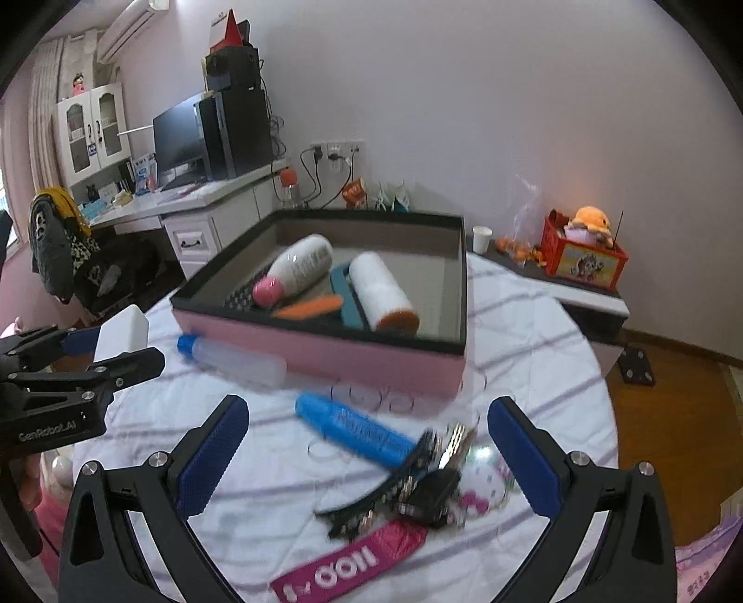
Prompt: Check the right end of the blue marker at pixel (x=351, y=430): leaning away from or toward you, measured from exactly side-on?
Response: toward

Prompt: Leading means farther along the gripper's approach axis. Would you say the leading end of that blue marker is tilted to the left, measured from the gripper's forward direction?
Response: yes

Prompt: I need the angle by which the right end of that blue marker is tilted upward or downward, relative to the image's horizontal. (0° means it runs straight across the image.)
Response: 28 degrees down

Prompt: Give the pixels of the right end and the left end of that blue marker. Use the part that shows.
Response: (x=408, y=459) and (x=296, y=399)

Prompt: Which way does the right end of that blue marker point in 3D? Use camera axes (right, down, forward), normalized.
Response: x=0.86, y=0.30, z=-0.41

